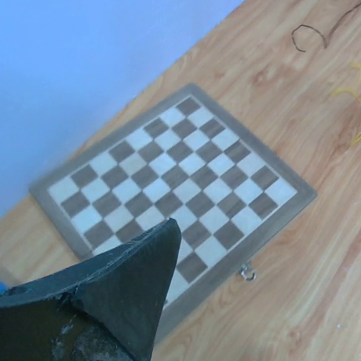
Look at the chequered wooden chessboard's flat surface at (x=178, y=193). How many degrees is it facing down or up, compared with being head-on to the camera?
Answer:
27° up
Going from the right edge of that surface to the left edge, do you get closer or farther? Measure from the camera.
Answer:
Farther
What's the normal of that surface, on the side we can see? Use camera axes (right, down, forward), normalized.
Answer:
(-0.22, -0.47, -0.85)
